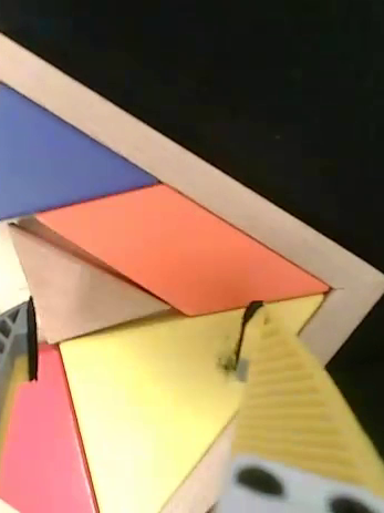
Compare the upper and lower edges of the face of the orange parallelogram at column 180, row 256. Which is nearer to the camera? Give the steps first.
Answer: Normal (right, down, forward): x=0.12, y=0.20, z=-0.97
Result: The upper edge
